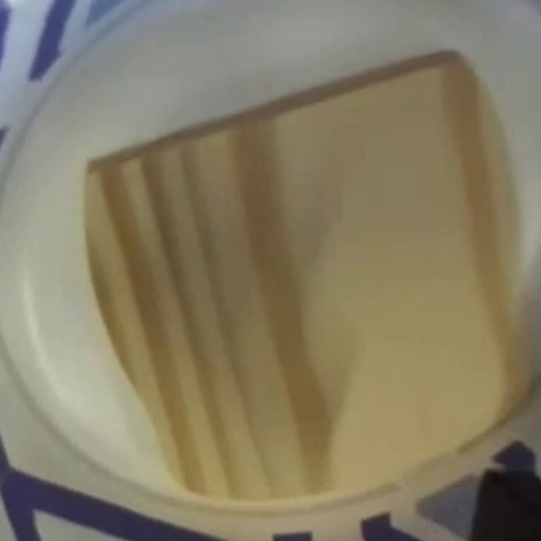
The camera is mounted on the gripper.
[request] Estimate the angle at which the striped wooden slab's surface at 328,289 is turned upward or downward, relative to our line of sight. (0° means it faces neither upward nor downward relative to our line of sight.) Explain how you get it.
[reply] Normal (right, down, forward): (0.18, 0.34, -0.92)
Result: 22 degrees down
